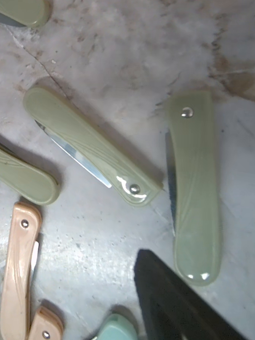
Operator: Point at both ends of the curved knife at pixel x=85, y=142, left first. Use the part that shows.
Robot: x=27, y=90 and x=150, y=202
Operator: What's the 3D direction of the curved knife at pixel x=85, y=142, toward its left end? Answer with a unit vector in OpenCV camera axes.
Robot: [-0.75, -0.65, -0.11]
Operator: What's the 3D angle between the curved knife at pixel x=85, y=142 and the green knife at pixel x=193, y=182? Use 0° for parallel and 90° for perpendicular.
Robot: 47°
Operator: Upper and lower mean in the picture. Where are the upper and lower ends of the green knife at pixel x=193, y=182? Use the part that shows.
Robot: x=188, y=91 and x=200, y=286
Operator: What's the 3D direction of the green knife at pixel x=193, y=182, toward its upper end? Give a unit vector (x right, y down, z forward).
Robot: [-0.03, -0.98, -0.18]
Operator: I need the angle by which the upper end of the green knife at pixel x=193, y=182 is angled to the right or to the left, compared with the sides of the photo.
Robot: 3° left
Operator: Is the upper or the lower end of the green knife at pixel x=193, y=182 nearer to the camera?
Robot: upper
